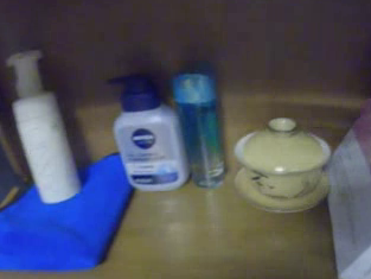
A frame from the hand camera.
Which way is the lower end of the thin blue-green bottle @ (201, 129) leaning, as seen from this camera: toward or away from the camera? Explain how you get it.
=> Ends: lower (212, 187); upper (190, 72)
Axis, upper to lower (right, down, forward): (0.17, 0.87, 0.47)
Result: away
